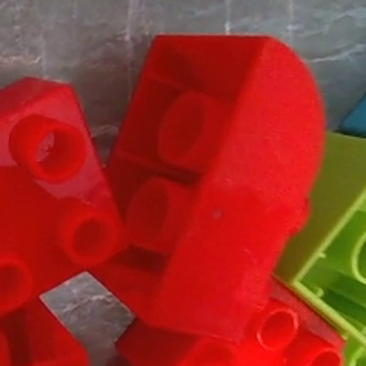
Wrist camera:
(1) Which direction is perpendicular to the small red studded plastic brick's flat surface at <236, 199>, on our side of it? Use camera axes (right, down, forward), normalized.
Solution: [0.50, 0.22, -0.84]
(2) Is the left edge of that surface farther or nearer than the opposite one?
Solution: nearer
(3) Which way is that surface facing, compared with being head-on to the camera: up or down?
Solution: down
